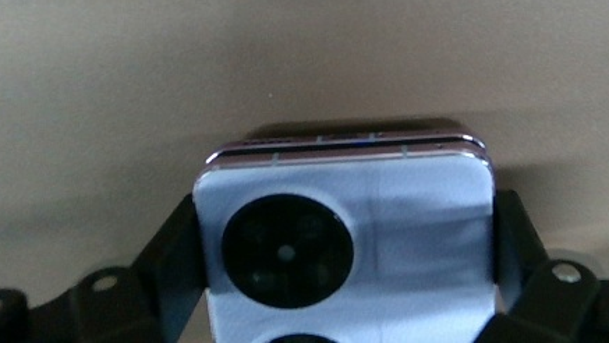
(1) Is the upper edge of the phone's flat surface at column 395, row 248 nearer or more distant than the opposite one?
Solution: nearer
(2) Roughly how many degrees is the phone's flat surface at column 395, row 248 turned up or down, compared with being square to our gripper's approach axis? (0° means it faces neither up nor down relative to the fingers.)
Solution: down by 3 deg
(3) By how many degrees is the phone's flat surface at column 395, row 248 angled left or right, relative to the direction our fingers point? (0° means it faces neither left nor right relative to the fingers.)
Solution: right by 4 deg
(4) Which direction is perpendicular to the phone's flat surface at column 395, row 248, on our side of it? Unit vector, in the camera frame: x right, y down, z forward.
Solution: x=-0.06, y=0.44, z=-0.90
